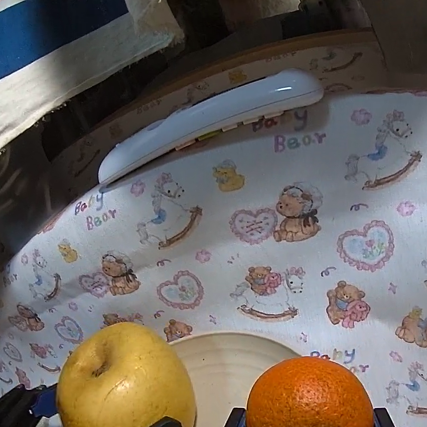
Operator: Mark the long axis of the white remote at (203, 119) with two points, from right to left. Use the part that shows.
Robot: (321, 84) and (95, 175)
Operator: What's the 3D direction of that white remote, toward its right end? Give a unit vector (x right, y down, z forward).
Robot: x=0.87, y=-0.24, z=-0.44
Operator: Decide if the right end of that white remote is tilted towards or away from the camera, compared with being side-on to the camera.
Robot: Towards the camera
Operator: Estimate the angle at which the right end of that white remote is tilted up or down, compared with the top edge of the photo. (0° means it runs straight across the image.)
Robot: 22 deg up
